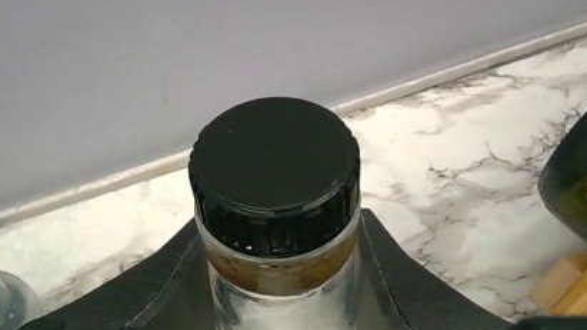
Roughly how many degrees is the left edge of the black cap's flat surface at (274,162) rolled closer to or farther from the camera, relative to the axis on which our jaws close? 2° closer.
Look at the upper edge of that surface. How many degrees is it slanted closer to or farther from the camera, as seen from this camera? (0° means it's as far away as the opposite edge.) 48° farther.
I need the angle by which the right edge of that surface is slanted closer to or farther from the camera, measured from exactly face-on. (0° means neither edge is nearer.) 0°.
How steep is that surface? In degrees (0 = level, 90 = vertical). 10°.
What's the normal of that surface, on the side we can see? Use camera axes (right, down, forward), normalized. (0.02, -0.74, -0.67)
